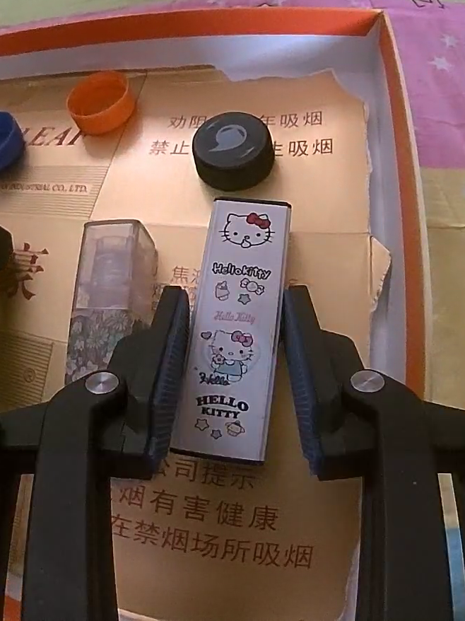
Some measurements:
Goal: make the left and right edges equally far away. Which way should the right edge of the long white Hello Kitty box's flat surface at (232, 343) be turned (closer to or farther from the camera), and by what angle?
Turn it farther from the camera by 4°.

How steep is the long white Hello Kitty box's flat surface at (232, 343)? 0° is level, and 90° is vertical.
5°.

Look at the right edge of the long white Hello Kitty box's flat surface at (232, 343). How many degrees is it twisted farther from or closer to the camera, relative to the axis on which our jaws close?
Closer to the camera by 3°.

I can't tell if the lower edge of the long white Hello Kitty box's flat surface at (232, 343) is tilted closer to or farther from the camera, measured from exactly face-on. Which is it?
Closer to the camera.

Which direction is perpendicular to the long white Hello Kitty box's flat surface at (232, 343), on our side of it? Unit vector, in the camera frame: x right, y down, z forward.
[-0.06, -0.27, -0.96]

